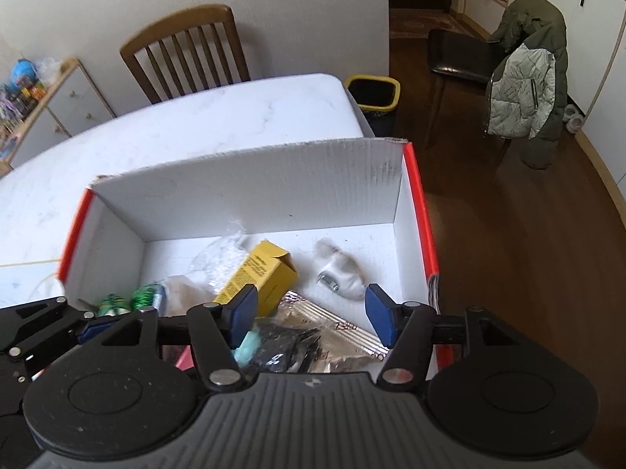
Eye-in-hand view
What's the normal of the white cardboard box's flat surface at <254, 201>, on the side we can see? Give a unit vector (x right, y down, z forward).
[0.00, 0.86, -0.51]
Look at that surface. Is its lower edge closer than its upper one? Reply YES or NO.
NO
